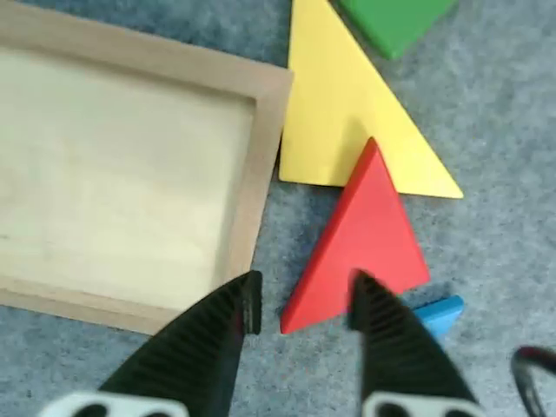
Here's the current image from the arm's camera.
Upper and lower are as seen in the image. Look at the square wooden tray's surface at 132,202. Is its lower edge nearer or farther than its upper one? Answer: farther
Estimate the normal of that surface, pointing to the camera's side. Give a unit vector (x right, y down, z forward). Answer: (-0.03, 0.41, -0.91)
